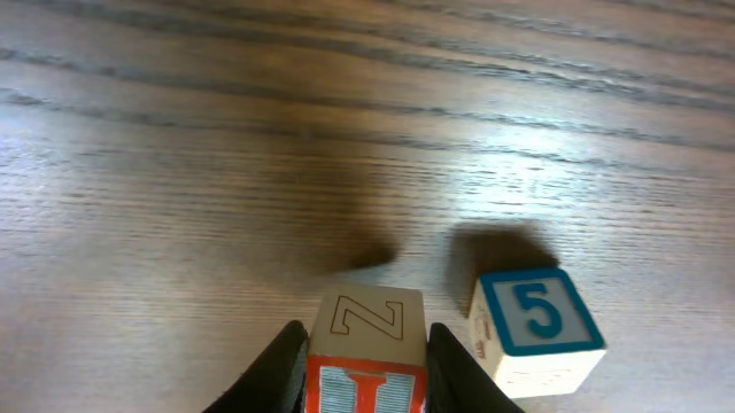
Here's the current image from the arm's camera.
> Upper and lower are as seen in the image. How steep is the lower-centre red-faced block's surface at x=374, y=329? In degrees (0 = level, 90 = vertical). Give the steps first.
Normal (right, down, forward): (0.10, -0.87, -0.49)
Up: (0.06, 0.66, -0.75)
Result: 78 degrees
